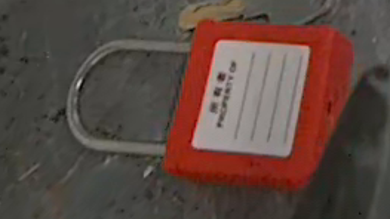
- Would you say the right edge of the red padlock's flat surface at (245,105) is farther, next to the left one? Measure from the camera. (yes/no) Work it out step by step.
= Normal (right, down, forward): (-0.43, -0.22, -0.88)
Result: no
